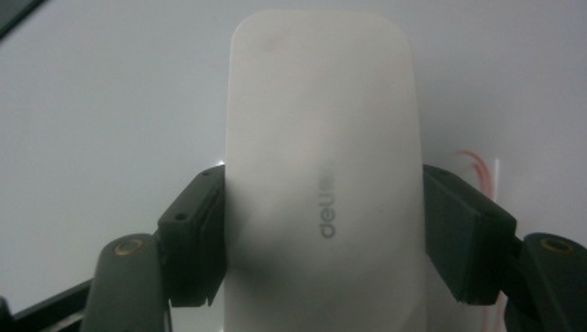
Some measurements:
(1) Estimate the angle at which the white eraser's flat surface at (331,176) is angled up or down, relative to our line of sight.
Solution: 8° up
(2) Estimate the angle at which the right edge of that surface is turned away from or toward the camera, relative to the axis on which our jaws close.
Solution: 1° away
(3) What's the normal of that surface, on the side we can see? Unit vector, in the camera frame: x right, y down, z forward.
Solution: [0.03, -0.17, -0.99]
